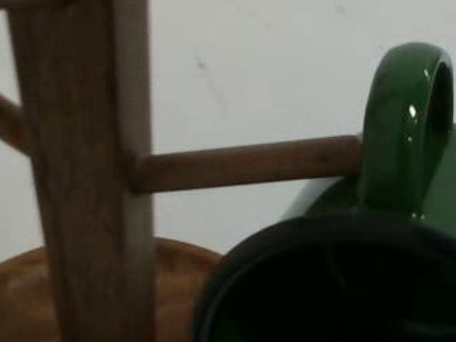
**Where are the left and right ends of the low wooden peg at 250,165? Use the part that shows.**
131,176 and 362,154

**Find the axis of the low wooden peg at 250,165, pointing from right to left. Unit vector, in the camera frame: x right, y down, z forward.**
x=-0.88, y=0.10, z=0.47

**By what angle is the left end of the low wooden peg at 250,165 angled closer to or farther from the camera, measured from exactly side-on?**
Farther from the camera by 27°

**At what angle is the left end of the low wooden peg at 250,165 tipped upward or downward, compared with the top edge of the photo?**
Downward by 5°

